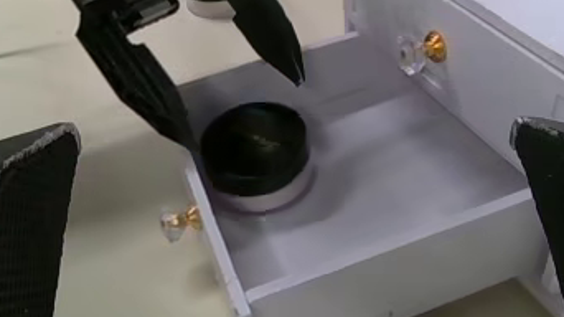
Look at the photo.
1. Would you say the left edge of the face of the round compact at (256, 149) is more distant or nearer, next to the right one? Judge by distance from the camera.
More distant.
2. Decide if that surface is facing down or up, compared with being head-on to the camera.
Up.
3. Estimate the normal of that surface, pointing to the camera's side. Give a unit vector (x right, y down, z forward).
[-0.09, -0.59, -0.80]
